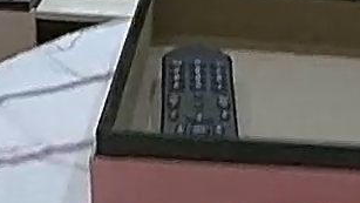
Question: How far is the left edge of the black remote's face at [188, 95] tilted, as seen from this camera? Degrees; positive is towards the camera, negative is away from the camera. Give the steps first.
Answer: Normal (right, down, forward): x=0.02, y=-0.83, z=-0.55
Result: 3

